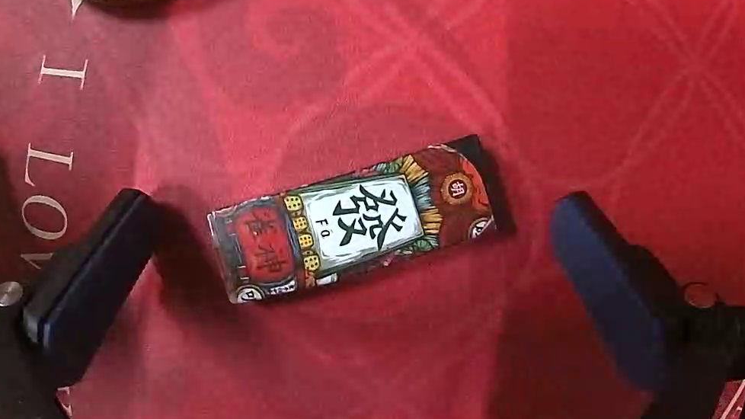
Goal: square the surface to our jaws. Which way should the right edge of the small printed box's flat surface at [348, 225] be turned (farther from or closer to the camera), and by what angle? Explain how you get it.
Normal (right, down, forward): x=0.03, y=0.05, z=-1.00
Line between the fingertips: x=1.00, y=0.00, z=0.04
Result: Turn it farther from the camera by 1°.
